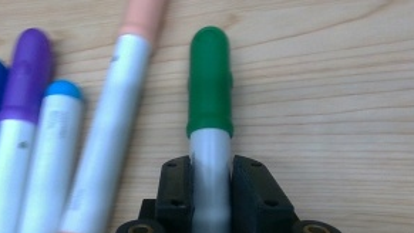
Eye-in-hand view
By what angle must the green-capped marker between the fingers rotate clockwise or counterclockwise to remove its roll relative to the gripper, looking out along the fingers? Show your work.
Ends: upper (x=209, y=26); lower (x=210, y=137)
Axis, lower to upper (right, down, forward): [0.00, -0.89, 0.46]
Fingers: [-0.09, -0.14, 0.99]
Result: Turn it counterclockwise by 2 degrees
